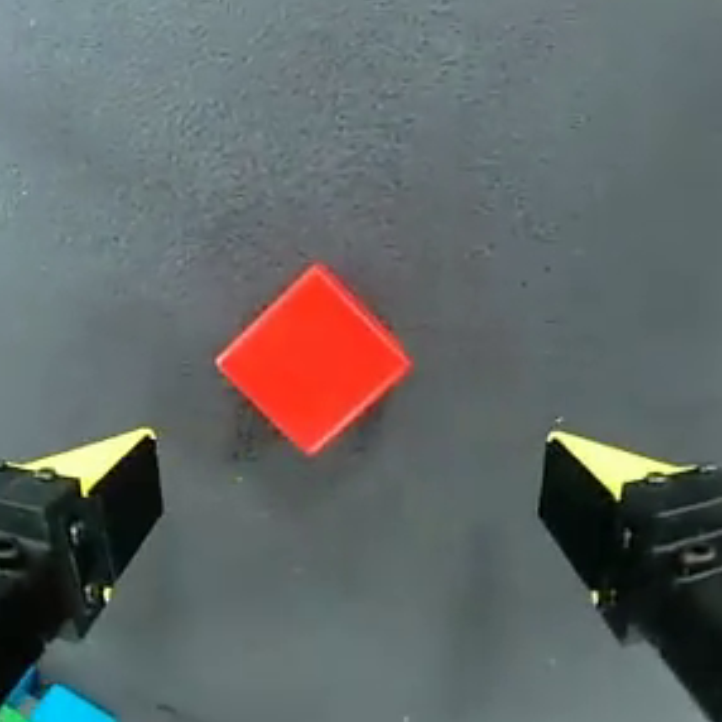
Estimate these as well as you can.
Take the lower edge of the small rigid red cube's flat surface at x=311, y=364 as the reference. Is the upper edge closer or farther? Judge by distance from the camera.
Closer
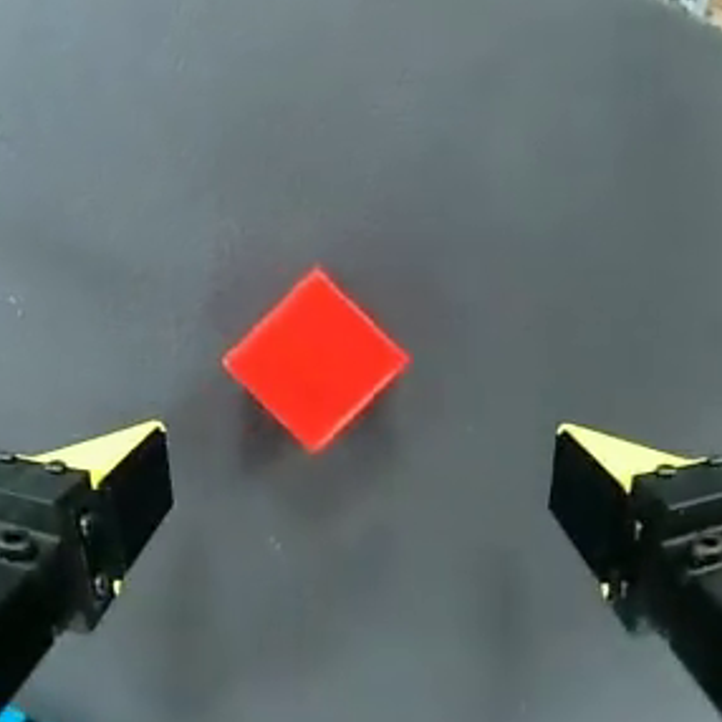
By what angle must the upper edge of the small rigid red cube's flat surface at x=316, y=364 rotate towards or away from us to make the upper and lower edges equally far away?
Turn it 6 degrees away from us
